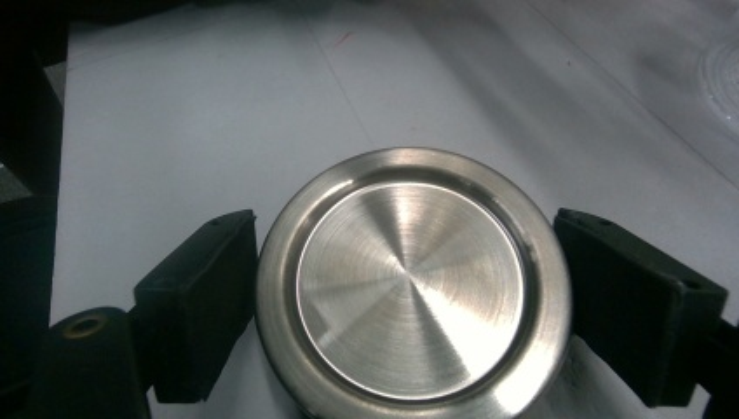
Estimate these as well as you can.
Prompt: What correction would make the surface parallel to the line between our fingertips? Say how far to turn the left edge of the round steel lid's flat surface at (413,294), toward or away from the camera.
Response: Turn it 5 deg toward the camera.

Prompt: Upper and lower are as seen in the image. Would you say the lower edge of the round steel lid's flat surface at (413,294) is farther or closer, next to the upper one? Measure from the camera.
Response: Closer.

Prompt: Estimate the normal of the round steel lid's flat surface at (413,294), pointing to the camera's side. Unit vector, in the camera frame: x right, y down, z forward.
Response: [-0.08, -0.50, -0.86]

